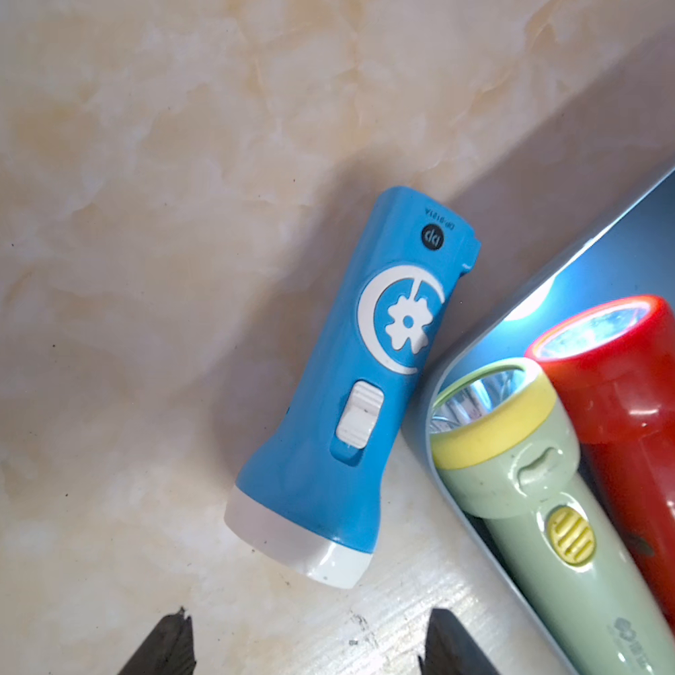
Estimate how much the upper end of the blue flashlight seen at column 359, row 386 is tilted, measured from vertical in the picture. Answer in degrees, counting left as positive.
-20
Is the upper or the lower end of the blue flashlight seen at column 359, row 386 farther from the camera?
upper
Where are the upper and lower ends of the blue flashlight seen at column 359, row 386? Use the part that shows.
column 429, row 196 and column 291, row 568
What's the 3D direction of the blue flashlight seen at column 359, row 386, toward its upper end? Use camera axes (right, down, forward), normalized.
[0.36, -0.87, 0.33]
